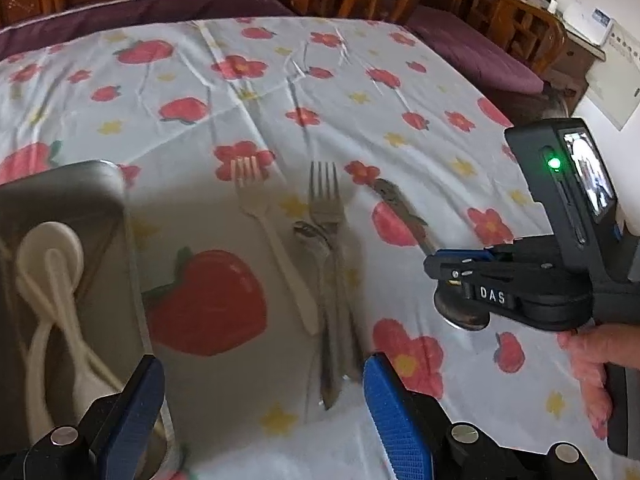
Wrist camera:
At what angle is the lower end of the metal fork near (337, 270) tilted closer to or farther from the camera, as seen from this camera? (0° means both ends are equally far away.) 34° closer to the camera
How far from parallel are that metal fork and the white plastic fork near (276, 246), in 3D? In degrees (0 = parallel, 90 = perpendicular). 20°
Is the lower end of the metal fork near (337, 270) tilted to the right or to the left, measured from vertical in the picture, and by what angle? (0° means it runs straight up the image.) 8° to the right
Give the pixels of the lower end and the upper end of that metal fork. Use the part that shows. (350, 381) and (319, 160)
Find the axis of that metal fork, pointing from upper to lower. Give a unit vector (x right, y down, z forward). x=0.10, y=0.81, z=-0.58
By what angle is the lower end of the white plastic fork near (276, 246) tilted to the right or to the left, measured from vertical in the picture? 26° to the right
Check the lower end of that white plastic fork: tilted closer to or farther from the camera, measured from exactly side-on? Closer to the camera
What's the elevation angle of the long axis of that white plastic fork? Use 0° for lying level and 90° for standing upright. 0°
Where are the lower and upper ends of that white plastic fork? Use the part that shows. (319, 333) and (233, 159)
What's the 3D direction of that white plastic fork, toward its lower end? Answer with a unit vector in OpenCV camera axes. x=0.43, y=0.77, z=-0.47
